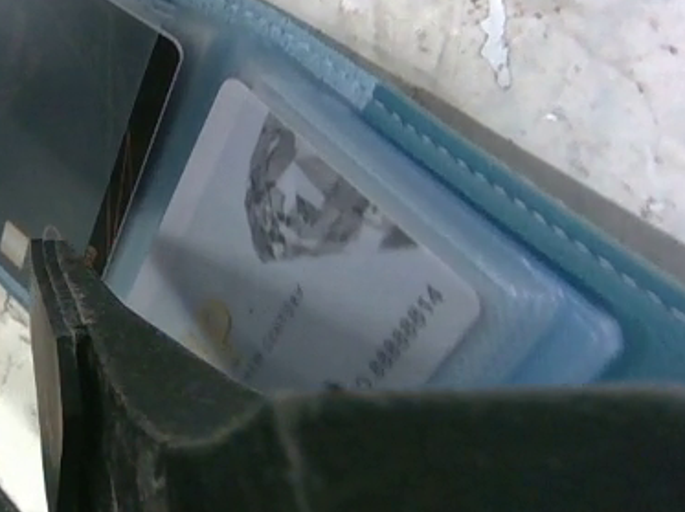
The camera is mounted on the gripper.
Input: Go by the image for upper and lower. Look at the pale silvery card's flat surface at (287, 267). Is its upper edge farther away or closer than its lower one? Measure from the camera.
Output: Closer
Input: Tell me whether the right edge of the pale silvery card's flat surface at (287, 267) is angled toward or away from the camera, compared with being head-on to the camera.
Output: Toward
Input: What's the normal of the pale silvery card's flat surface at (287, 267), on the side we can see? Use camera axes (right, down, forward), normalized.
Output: [-0.52, 0.26, -0.81]
